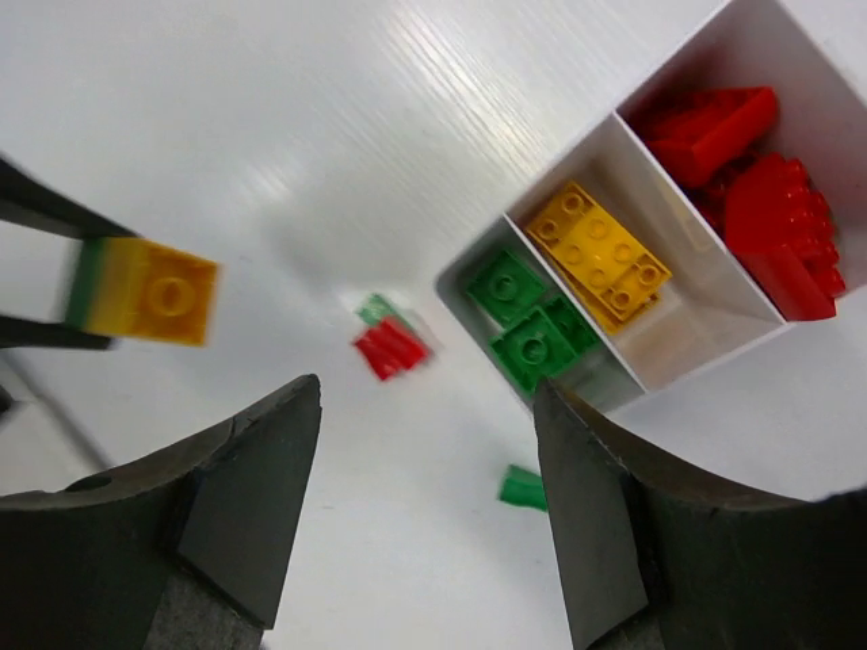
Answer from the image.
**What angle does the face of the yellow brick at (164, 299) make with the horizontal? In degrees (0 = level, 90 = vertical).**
74°

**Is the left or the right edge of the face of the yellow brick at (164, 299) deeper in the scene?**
the right edge

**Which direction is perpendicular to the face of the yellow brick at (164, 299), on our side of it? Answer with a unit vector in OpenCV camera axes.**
(0.88, 0.05, -0.47)

